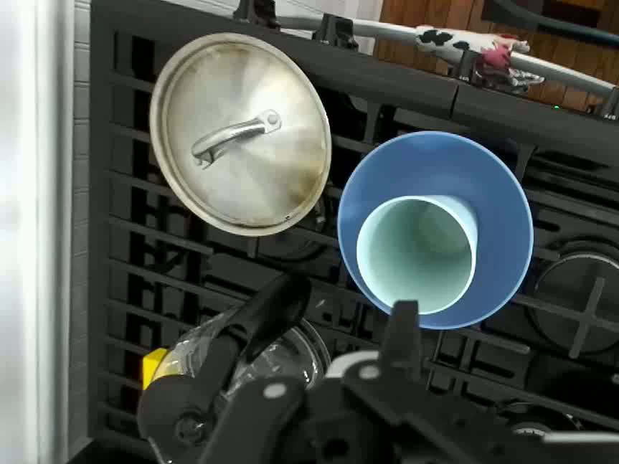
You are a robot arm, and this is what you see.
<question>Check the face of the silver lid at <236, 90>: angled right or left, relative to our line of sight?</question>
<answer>Left.</answer>
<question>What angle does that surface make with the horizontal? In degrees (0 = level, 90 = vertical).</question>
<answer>3 degrees.</answer>
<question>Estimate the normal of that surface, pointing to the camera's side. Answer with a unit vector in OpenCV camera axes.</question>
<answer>x=-0.46, y=0.25, z=-0.85</answer>
